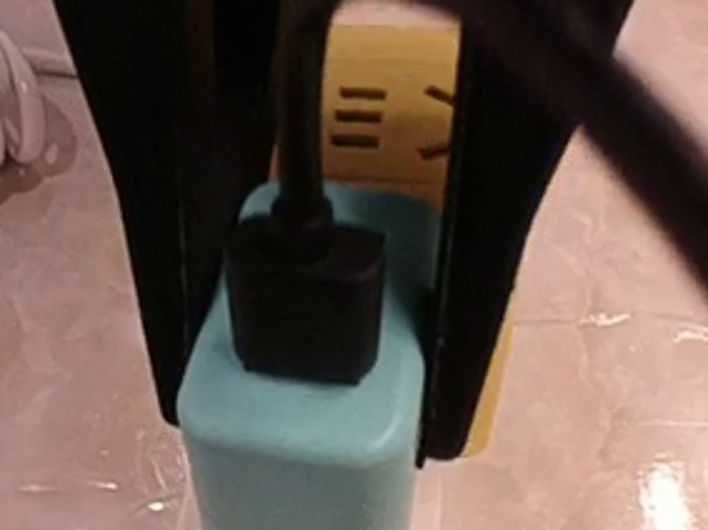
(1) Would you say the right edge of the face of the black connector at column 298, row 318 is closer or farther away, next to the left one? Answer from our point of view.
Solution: Closer.
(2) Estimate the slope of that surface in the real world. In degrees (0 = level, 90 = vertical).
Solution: 86°.
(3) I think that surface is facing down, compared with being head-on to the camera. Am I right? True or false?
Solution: True.
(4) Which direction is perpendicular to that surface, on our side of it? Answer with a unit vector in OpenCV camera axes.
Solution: x=-0.18, y=0.67, z=-0.72
